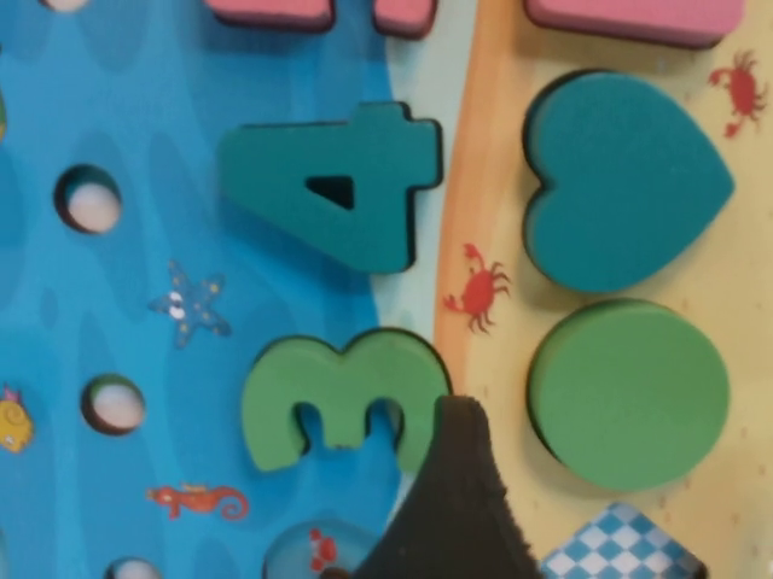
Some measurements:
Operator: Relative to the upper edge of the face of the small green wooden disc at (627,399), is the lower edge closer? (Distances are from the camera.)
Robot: No.
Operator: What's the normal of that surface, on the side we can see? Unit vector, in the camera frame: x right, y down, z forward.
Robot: (-0.03, 0.18, -0.98)
